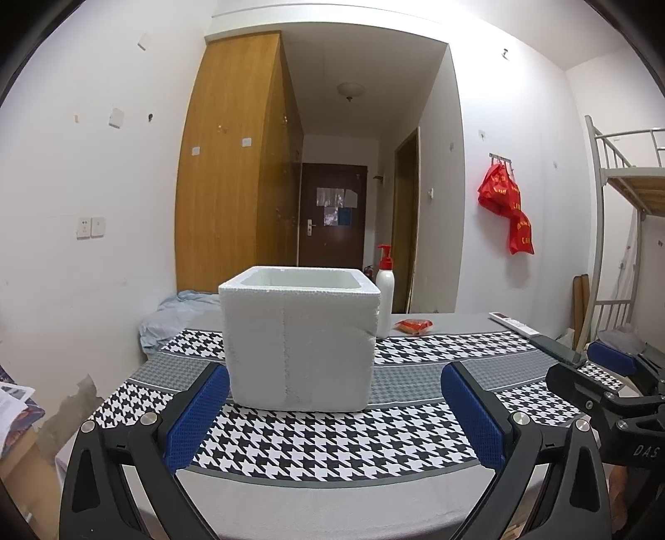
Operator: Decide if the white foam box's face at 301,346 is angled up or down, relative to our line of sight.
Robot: Down.
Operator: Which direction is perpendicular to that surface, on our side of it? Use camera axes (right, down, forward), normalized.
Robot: x=0.06, y=0.15, z=-0.99
